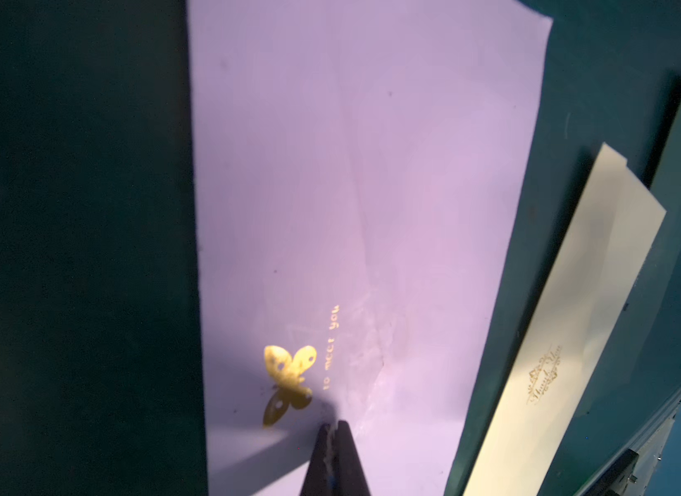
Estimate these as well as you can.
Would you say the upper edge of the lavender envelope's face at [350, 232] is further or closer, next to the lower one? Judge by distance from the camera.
Closer
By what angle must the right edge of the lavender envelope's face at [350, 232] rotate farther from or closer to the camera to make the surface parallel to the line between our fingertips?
Turn it 27° closer to the camera
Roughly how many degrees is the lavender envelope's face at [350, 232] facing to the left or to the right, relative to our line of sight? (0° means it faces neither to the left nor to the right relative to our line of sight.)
30° to the right
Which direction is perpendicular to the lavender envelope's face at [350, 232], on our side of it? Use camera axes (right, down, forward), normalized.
(0.47, 0.22, -0.86)
